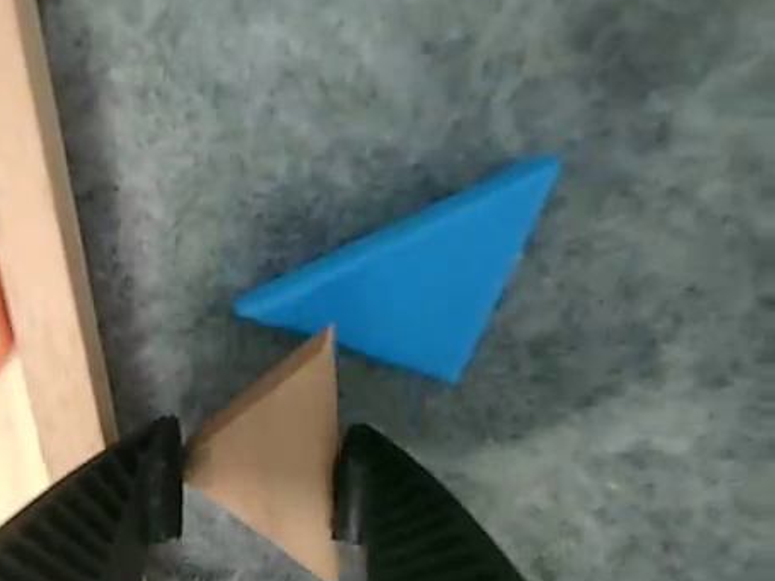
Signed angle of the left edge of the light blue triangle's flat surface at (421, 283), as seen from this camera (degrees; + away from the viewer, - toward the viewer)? -10
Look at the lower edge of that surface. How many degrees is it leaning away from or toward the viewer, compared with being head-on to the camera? 19° away
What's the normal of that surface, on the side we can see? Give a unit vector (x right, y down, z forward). (0.12, 0.32, -0.94)
